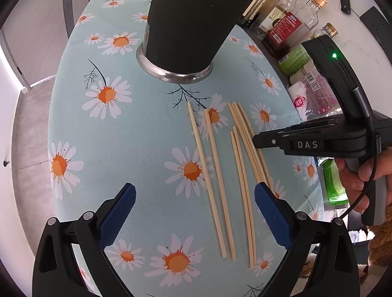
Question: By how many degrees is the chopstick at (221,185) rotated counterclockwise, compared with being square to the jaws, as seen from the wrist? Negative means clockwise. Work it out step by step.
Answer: Ends: upper (205,108); lower (233,260)
Axis, lower to upper (right, down, forward): x=-0.18, y=-0.96, z=0.20
Fingers: x=0.00, y=-0.30, z=0.95
Result: 12

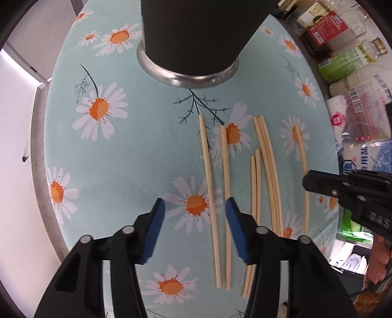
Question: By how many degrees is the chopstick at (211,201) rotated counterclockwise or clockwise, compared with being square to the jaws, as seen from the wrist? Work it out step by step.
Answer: Ends: upper (201,114); lower (219,288)
Axis, lower to upper (right, down, forward): x=-0.12, y=-0.99, z=0.04
Fingers: x=0.00, y=-0.23, z=0.97
Result: counterclockwise by 7 deg

